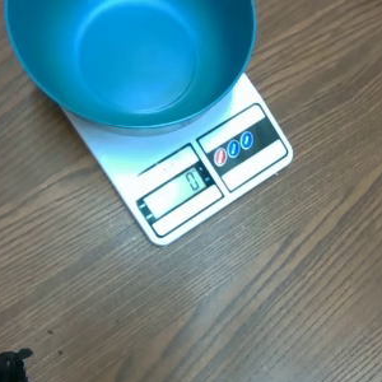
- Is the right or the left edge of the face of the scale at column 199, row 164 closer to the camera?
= Left.
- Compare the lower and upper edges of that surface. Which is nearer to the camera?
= Lower.
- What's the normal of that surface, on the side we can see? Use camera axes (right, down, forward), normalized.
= x=0.12, y=-0.12, z=-0.98
